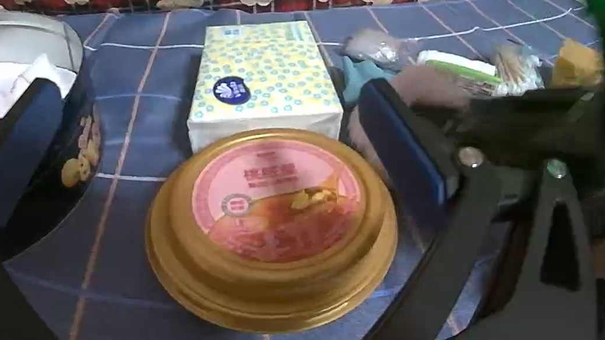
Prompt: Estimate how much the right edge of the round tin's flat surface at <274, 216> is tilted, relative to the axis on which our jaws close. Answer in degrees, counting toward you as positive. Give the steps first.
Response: Normal (right, down, forward): [0.10, -0.68, -0.73]
Line between the fingertips: [0.96, -0.07, 0.26]
Result: 3

